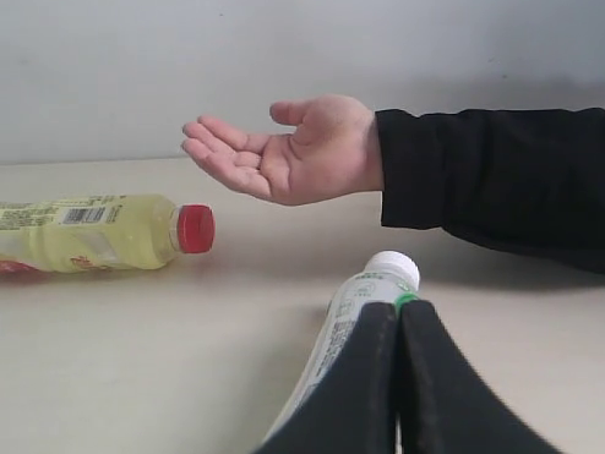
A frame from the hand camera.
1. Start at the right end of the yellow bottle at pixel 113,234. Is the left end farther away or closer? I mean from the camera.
Farther away
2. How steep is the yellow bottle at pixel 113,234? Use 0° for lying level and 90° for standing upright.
2°
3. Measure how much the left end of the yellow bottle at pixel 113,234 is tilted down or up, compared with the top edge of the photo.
Down by 3°
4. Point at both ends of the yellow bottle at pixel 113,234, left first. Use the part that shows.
0,240 and 213,228
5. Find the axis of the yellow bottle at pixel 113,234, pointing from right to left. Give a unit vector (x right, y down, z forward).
x=-0.99, y=0.05, z=0.09
